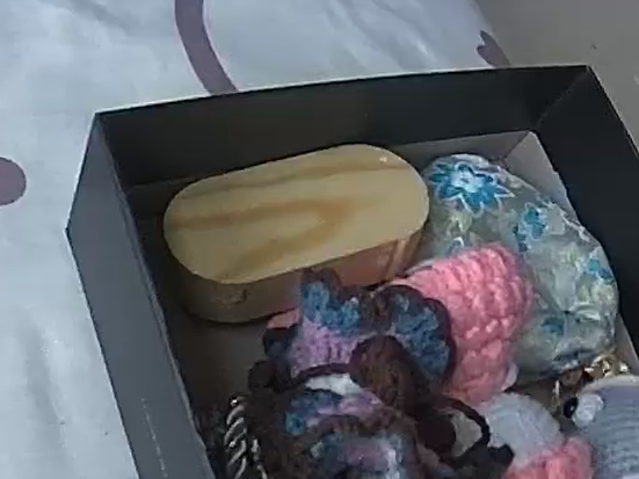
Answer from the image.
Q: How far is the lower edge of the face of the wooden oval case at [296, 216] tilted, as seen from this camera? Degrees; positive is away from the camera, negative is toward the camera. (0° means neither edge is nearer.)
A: -34
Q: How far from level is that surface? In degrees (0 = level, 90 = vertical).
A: 11 degrees
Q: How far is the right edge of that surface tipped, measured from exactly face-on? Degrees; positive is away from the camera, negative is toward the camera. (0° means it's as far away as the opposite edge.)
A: 11
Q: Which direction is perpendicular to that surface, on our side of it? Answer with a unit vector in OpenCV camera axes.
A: [0.18, -0.53, -0.83]
